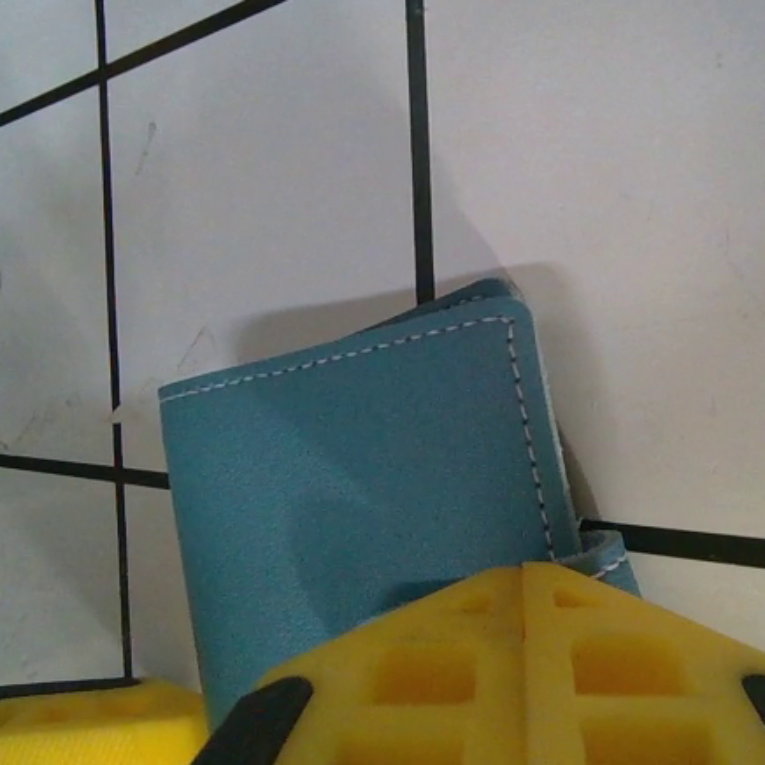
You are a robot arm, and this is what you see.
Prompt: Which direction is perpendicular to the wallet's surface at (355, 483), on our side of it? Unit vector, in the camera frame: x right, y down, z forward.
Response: (-0.56, 0.03, -0.83)

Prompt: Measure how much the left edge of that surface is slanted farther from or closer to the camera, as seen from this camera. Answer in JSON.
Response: {"direction": "farther", "degrees": 37}

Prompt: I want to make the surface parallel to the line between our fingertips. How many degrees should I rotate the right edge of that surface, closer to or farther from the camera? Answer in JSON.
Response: {"turn": "farther", "degrees": 23}

